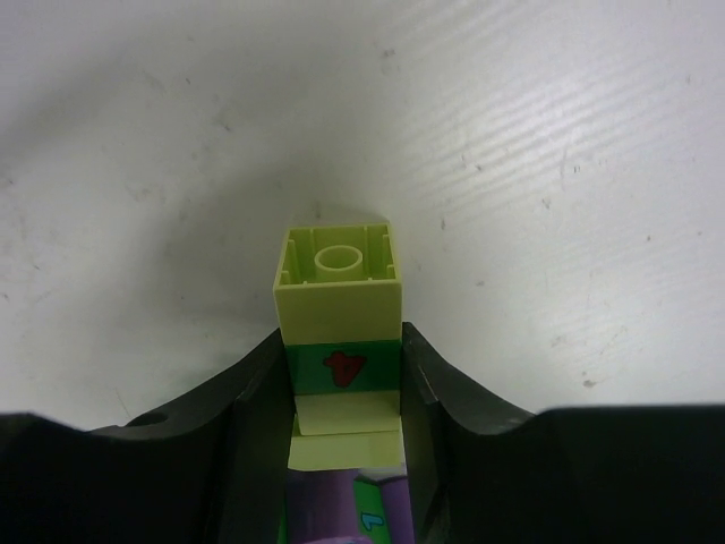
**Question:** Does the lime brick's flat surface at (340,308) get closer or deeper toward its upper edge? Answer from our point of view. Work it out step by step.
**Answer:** Normal (right, down, forward): (0.04, 0.51, -0.86)
Result: closer

